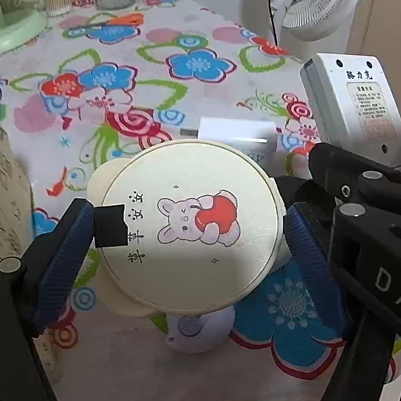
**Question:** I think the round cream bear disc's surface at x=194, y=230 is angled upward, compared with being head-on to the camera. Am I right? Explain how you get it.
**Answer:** Normal (right, down, forward): [-0.02, -0.35, -0.94]
Result: Yep.

